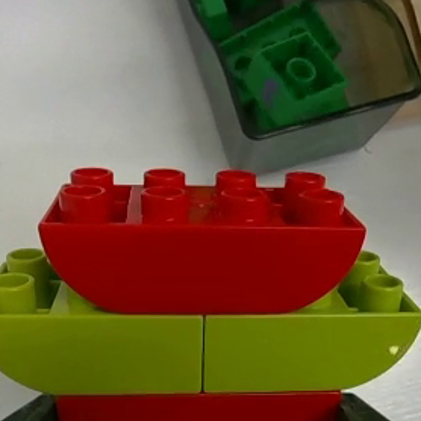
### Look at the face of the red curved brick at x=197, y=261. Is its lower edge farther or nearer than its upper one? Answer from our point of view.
Farther.

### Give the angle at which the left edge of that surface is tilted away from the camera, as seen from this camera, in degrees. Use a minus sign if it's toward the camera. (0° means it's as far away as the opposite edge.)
-2

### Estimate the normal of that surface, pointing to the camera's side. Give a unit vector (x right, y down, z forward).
(0.05, 0.40, -0.91)

